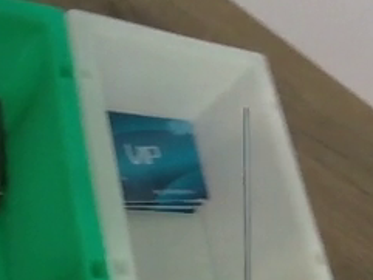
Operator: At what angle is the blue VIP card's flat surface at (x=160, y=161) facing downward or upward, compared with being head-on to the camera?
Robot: 30 degrees up.
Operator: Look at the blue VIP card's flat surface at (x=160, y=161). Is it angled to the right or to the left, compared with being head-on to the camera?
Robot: Right.
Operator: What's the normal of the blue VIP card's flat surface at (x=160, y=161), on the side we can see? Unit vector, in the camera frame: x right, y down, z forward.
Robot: [0.51, -0.46, -0.72]
